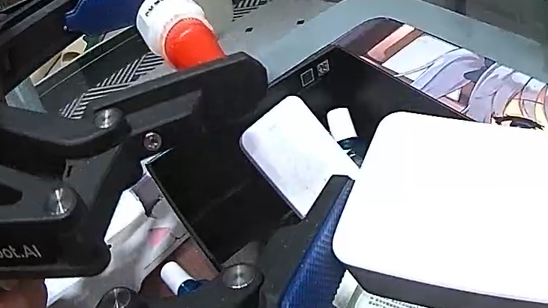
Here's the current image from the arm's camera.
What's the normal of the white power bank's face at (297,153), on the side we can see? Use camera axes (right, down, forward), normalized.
[0.13, -0.22, -0.97]
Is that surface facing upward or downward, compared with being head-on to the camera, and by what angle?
13 degrees upward
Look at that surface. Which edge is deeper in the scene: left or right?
the right edge
